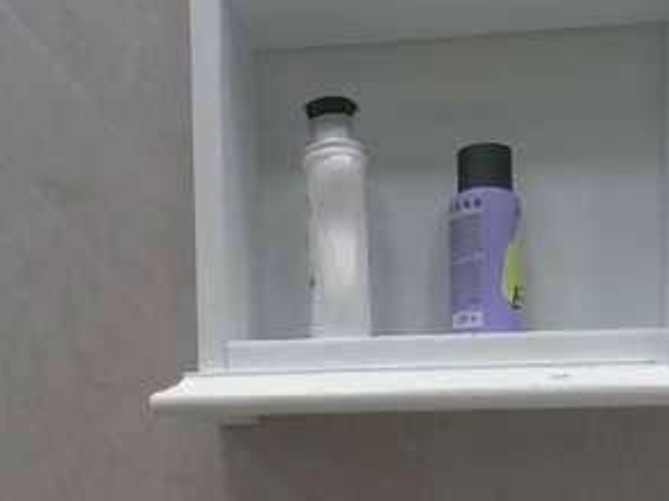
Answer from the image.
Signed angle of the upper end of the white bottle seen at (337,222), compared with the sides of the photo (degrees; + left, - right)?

3

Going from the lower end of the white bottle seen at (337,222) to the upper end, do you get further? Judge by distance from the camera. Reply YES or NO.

YES

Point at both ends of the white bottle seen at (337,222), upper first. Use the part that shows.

(332,97) and (342,337)

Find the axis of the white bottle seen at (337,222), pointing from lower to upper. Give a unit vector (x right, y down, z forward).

(-0.04, -0.97, 0.25)

